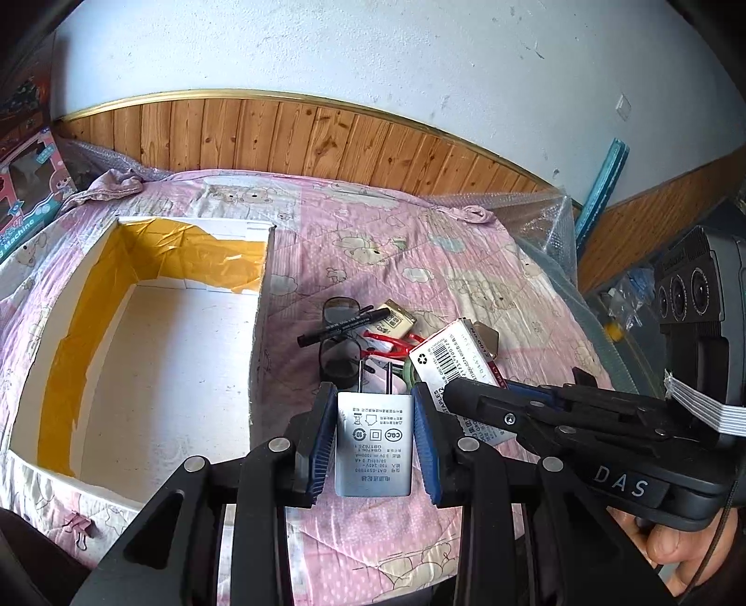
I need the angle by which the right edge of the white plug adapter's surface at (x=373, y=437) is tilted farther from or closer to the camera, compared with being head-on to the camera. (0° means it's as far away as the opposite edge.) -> 10° farther.
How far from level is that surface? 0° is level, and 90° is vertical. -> 37°.
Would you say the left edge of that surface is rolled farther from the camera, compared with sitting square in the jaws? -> No.
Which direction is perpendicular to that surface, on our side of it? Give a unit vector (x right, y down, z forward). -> x=0.16, y=-0.13, z=-0.98
